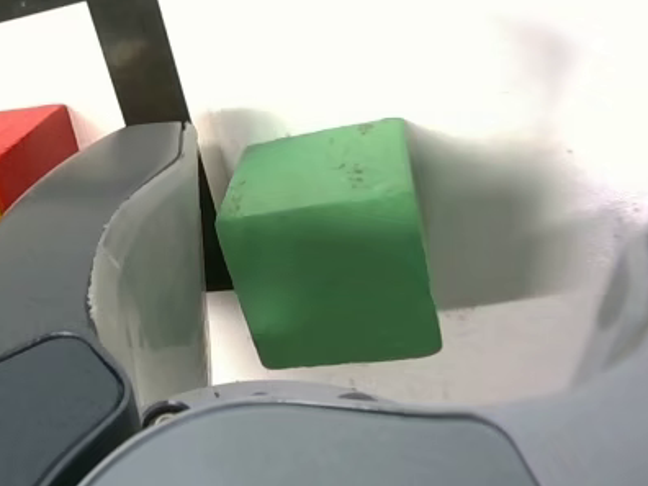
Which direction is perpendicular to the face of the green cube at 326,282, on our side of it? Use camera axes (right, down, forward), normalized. x=-0.06, y=0.52, z=-0.85
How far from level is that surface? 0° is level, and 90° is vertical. 0°.
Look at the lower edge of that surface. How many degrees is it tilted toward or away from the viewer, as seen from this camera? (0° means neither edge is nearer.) Away by 35°.
